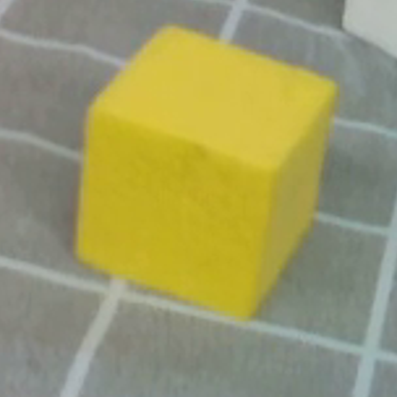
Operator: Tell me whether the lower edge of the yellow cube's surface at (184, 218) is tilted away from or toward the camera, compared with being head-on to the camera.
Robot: away from the camera
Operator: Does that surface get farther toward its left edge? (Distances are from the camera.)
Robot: yes
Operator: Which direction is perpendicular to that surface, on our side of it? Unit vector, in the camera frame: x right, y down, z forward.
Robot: (-0.38, 0.52, -0.77)
